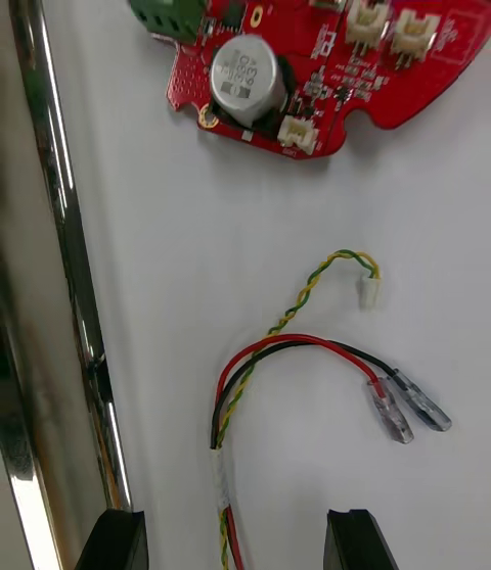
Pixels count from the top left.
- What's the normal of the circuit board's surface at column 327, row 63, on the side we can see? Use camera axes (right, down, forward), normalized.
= x=-0.29, y=0.09, z=-0.95
